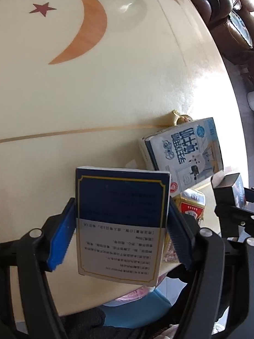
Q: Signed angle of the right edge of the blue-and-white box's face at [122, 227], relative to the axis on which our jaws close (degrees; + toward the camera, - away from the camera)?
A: 13
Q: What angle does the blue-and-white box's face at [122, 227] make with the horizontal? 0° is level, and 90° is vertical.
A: 40°
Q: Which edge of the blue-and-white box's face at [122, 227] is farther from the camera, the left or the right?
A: left
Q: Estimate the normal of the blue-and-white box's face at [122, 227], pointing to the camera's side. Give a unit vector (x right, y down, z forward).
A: [-0.18, 0.04, -0.98]
